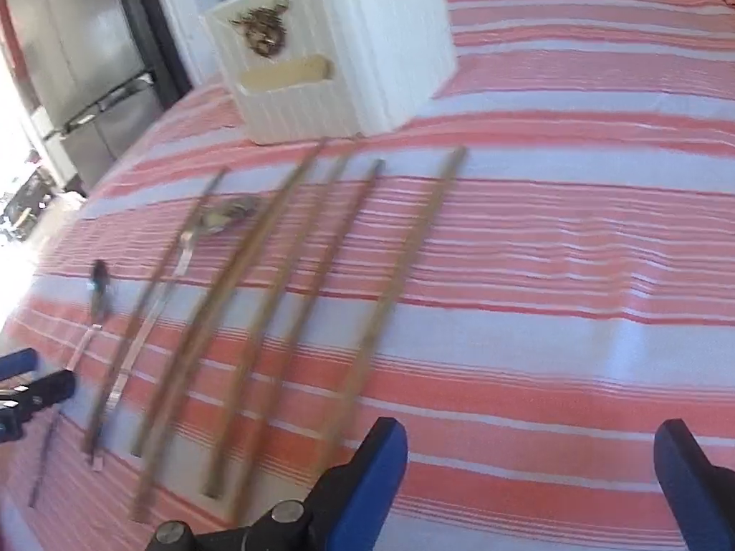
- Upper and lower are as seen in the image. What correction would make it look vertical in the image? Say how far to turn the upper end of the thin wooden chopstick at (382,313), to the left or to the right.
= turn it 23 degrees to the left
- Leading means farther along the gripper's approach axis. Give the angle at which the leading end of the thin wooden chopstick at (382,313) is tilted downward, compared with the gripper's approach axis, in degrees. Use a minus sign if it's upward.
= -38
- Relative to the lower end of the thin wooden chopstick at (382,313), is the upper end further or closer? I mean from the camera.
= further
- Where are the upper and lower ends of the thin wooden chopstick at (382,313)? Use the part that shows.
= (462,145) and (317,486)
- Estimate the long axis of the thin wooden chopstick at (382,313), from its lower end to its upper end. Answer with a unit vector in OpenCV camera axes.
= x=0.38, y=-0.75, z=0.54
